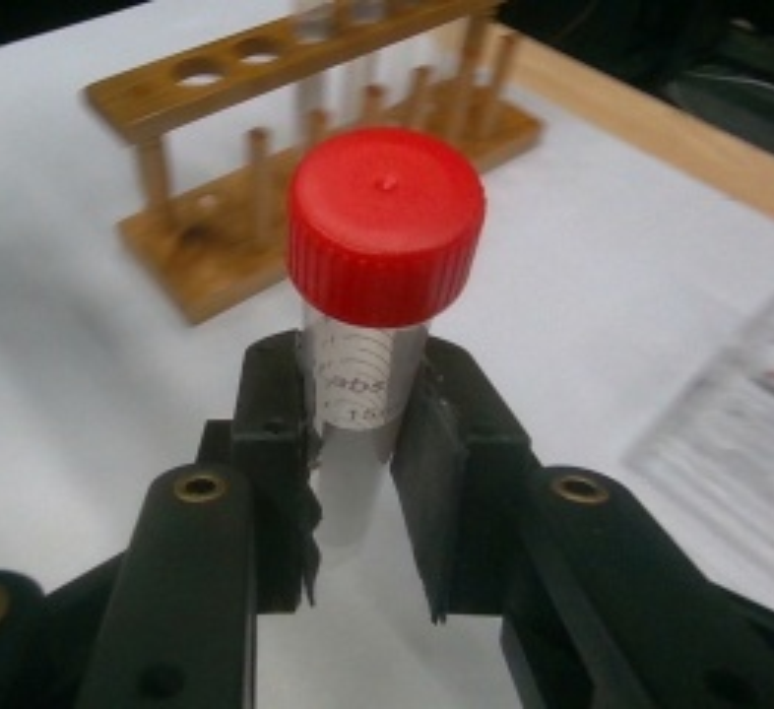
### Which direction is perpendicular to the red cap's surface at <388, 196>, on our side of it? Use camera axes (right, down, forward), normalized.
x=0.07, y=-0.54, z=-0.84

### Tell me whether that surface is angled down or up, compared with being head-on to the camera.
up

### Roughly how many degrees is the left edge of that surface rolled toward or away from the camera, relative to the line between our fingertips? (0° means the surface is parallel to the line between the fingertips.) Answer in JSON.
{"direction": "away", "degrees": 4}

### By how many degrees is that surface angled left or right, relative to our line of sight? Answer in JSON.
{"direction": "right", "degrees": 5}

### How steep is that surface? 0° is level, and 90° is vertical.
7°

